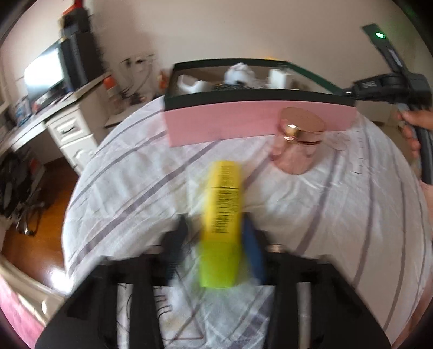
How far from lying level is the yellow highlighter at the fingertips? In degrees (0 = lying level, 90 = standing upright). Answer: 3 degrees
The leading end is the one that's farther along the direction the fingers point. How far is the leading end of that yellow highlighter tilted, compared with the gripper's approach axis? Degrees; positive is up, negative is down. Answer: 36
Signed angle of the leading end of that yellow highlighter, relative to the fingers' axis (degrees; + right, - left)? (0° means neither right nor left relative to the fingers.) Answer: 5
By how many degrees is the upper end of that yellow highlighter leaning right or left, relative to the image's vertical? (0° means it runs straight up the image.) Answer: Right by 2 degrees
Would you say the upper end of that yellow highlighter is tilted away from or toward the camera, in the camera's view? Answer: Away
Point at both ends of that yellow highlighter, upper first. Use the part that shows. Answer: <225, 161> and <219, 288>
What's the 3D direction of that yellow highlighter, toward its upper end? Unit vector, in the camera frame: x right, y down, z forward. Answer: [0.05, -0.78, 0.62]
